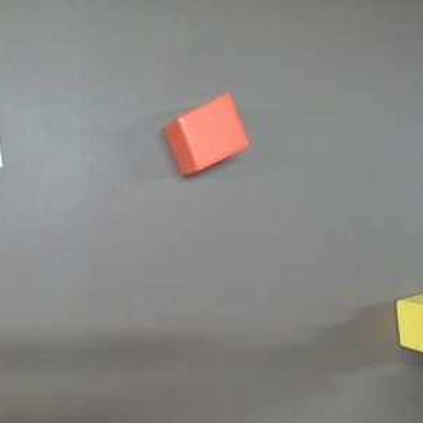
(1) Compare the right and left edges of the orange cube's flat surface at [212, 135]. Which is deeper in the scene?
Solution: right
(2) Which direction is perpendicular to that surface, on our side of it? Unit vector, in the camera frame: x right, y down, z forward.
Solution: [0.33, 0.03, -0.94]
